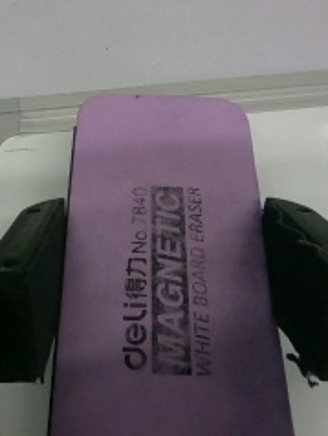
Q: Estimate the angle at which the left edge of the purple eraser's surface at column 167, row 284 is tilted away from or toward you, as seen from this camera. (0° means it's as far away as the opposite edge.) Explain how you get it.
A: Normal (right, down, forward): (0.12, -0.42, -0.90)
Result: 8° toward
